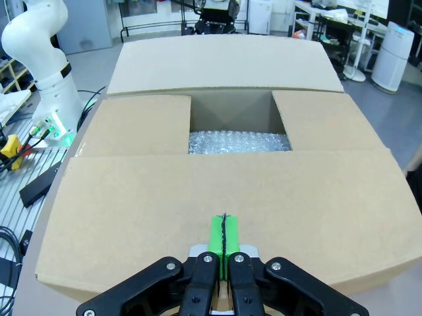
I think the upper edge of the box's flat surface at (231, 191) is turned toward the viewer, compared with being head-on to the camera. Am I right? nope
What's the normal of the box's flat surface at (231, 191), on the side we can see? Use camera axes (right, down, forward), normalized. (-0.02, -0.71, -0.70)
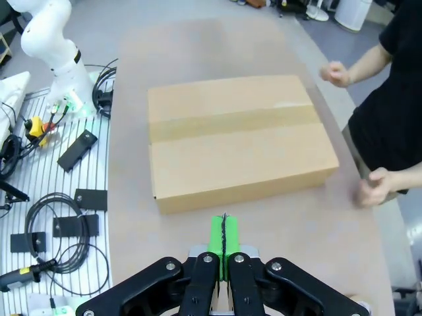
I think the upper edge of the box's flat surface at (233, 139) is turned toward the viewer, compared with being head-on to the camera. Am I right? nope
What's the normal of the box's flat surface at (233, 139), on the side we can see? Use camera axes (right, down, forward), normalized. (0.02, -0.48, -0.88)
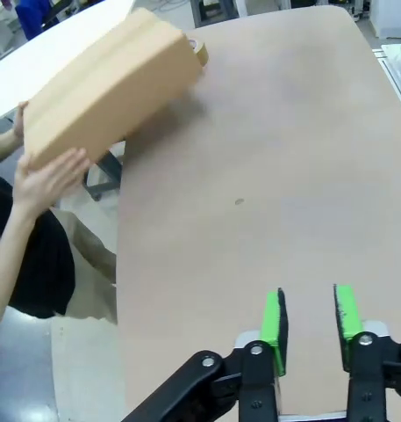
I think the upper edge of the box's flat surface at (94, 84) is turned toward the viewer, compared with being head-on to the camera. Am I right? nope
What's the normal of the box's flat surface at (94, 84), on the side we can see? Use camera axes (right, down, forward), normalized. (-0.39, -0.37, -0.84)
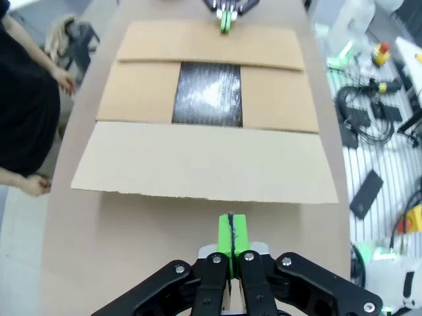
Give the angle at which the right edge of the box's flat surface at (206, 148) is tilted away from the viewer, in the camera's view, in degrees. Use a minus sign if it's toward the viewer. 3
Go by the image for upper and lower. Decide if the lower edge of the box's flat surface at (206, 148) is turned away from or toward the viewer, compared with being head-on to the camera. toward
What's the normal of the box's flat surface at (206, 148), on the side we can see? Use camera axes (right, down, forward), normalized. (0.06, -0.62, -0.79)
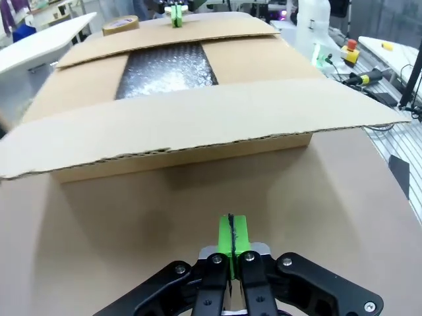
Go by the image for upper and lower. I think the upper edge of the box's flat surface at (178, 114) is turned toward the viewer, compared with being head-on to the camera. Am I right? nope
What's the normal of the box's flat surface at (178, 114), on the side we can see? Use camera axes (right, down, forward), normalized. (-0.08, -0.85, -0.52)
